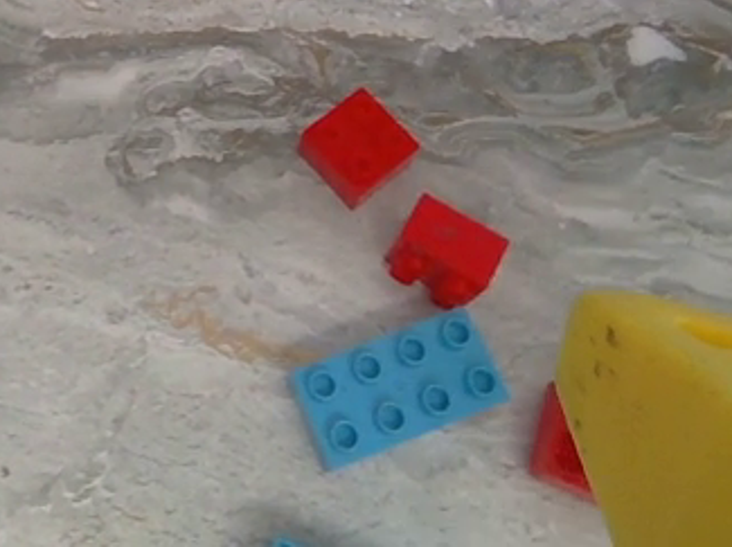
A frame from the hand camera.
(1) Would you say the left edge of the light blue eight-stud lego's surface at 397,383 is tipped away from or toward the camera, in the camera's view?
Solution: toward
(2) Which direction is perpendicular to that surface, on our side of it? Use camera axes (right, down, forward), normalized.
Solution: x=0.17, y=-0.22, z=-0.96
